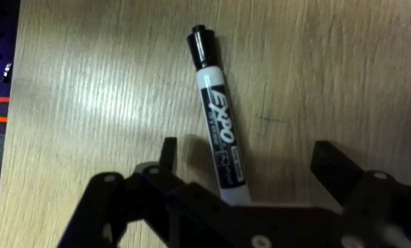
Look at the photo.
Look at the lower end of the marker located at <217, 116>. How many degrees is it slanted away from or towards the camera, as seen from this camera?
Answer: 4° towards.
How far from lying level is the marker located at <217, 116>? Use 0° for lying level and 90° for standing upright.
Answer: 1°.
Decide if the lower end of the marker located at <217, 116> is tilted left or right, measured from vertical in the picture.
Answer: Right.
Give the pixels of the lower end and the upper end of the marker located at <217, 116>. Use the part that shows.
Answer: <235, 206> and <199, 24>
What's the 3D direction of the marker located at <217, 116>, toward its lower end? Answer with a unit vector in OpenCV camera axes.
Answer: x=0.19, y=0.98, z=-0.05
